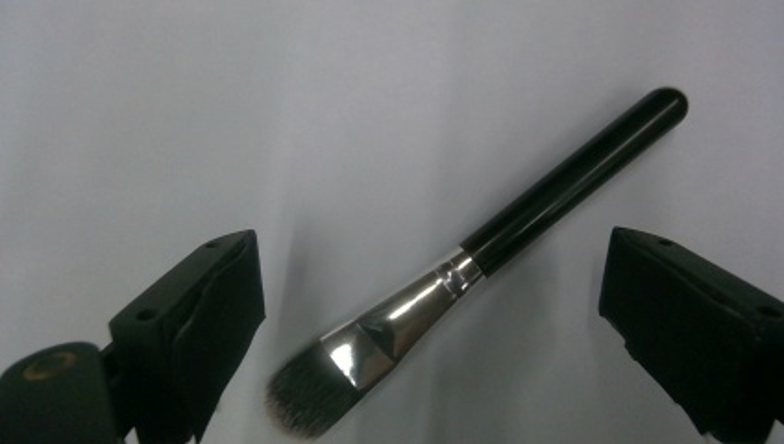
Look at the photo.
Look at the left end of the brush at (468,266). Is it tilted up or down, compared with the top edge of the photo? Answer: down
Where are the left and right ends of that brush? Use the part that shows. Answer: (275,423) and (679,92)
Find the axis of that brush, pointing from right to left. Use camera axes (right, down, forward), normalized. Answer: x=-0.78, y=0.63, z=-0.03
